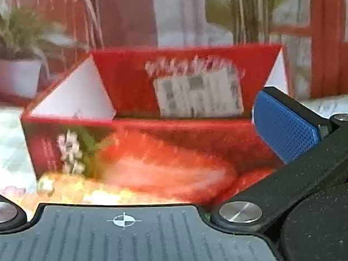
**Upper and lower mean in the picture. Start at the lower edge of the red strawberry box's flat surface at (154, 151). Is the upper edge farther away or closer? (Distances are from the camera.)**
Closer.

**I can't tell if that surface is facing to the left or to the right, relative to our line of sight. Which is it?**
To the left.

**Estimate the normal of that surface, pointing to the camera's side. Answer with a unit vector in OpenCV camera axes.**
(-0.21, 0.52, -0.83)

